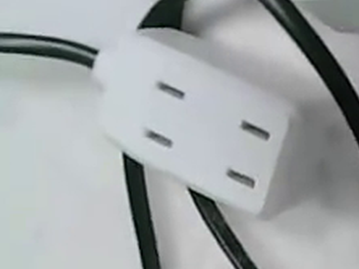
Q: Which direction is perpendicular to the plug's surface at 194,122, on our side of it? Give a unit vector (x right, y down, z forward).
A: [-0.60, 0.10, -0.80]
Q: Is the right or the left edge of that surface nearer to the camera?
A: the right edge
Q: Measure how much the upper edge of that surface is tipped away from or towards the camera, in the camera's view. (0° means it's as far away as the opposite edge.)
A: 6° towards the camera
